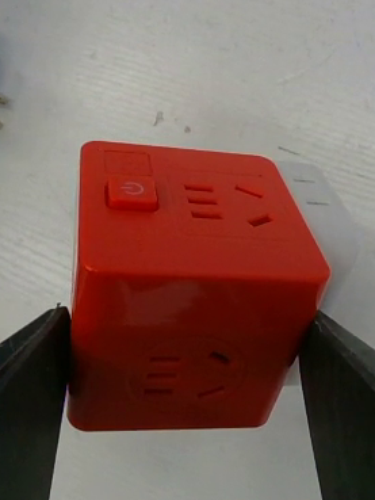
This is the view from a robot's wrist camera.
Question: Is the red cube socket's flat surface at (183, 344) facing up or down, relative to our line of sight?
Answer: down

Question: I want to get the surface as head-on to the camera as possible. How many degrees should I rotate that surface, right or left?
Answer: turn it 10 degrees left

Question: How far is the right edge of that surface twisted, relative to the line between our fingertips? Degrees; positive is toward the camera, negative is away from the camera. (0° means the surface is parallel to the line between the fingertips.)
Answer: -8

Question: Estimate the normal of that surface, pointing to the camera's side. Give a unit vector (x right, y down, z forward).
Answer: (0.13, 0.58, -0.81)

